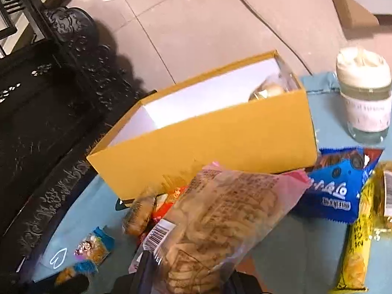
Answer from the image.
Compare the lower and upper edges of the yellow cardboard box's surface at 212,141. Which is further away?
lower
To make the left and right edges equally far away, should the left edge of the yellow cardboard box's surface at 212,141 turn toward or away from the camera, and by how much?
turn it toward the camera by 10 deg
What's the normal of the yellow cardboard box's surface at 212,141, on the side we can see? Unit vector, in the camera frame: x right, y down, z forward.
[-0.20, 0.58, -0.79]
